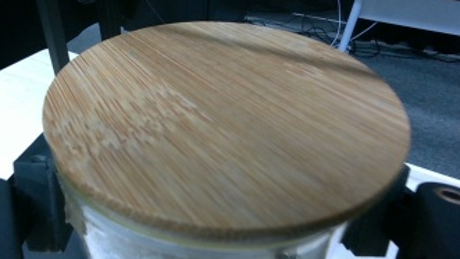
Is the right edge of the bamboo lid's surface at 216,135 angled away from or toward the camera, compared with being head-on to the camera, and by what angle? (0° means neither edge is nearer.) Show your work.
Normal (right, down, forward): x=0.12, y=-0.73, z=-0.68
Result: away from the camera by 7 degrees
